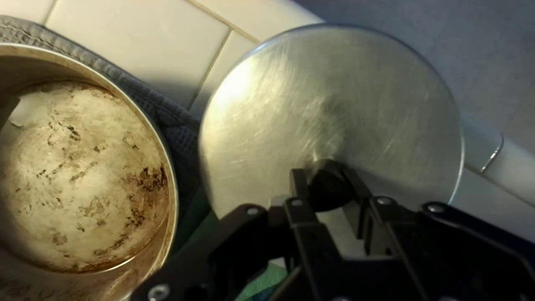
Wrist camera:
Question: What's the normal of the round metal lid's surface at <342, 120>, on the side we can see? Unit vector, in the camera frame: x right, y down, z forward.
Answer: x=-0.07, y=0.27, z=-0.96

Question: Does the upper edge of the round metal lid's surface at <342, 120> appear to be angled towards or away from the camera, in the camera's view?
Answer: towards

